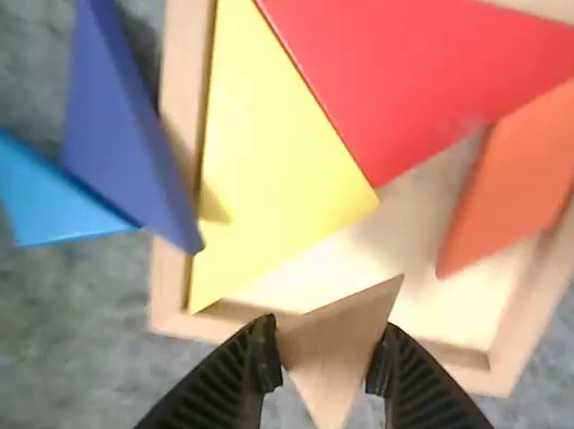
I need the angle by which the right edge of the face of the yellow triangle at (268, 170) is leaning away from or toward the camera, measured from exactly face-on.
Toward by 11 deg.
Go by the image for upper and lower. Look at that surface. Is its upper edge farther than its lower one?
No.
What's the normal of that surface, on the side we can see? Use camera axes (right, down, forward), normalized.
[-0.15, 0.38, -0.91]
